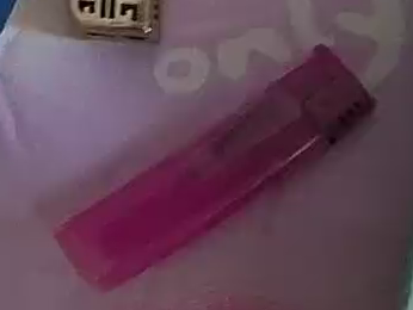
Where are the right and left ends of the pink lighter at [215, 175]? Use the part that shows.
[353, 73] and [71, 264]

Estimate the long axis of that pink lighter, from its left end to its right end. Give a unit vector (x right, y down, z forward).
x=0.79, y=-0.60, z=-0.12

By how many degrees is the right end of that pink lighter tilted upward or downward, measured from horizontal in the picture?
34° up

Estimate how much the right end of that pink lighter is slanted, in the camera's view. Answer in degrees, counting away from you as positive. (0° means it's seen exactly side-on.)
-8

